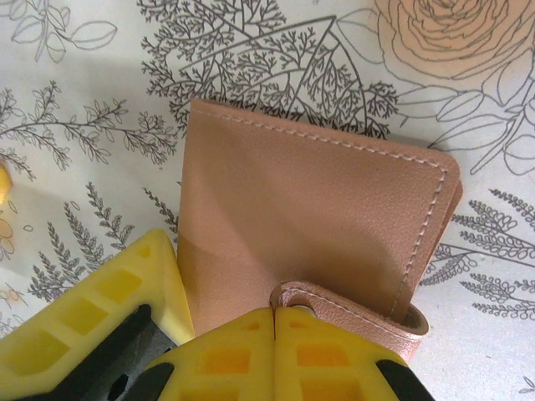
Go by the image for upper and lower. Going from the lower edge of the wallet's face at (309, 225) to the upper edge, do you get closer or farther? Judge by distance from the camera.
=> closer
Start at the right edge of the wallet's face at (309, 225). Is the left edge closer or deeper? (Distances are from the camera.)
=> deeper
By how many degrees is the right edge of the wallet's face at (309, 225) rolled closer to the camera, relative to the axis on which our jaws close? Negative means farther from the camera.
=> 20
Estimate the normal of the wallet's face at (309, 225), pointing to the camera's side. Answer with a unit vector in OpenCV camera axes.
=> (-0.34, 0.28, -0.90)
